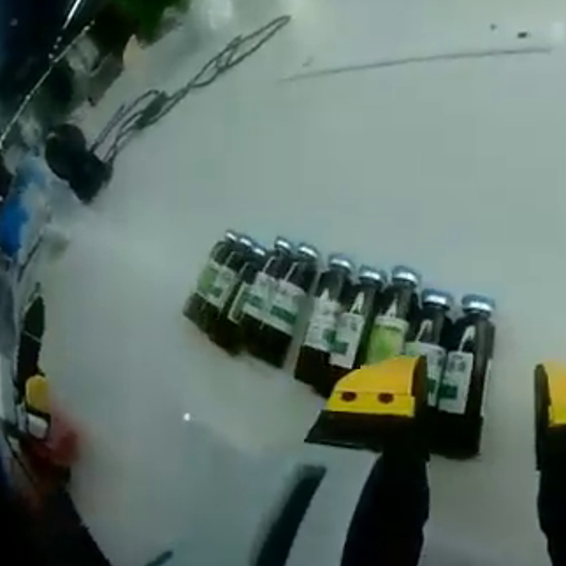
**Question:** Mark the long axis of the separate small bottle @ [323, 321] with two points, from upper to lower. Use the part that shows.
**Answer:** [342, 255] and [306, 387]

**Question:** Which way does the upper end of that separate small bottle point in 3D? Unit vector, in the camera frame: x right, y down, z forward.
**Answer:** (0.35, -0.91, 0.23)

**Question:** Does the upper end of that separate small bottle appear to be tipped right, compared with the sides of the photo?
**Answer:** yep

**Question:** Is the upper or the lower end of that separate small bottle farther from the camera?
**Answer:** upper

